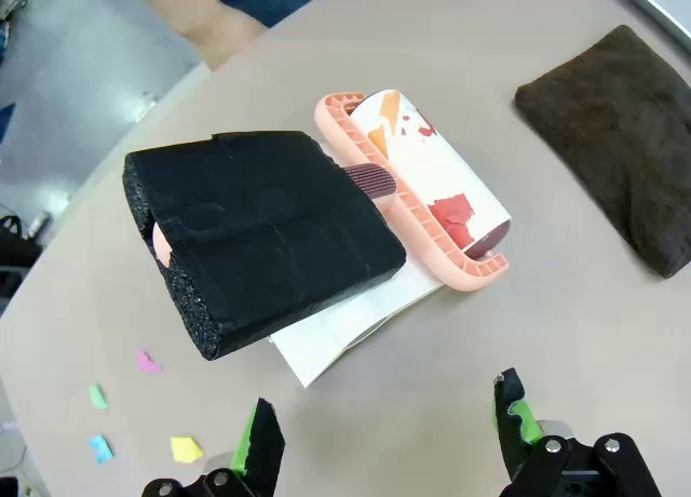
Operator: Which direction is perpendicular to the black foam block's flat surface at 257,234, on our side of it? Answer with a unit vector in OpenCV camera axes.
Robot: (0.44, -0.52, -0.73)
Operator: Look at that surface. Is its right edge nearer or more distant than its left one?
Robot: more distant
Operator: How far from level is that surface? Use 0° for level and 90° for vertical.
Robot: 43°
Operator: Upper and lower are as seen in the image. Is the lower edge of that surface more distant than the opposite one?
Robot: no
